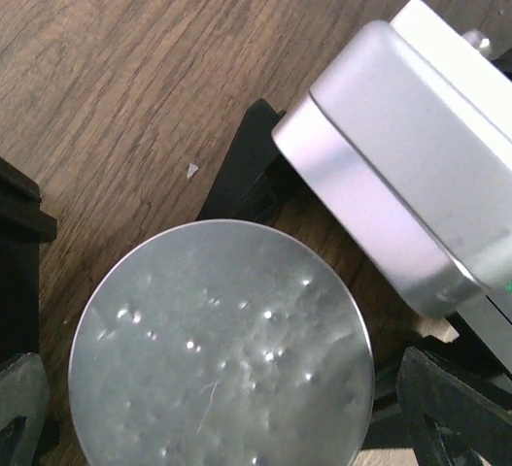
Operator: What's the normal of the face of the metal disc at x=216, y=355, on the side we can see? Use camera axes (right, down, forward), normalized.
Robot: [0.11, -0.32, -0.94]
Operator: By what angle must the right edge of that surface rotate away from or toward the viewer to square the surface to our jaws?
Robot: Turn it 2° toward the viewer
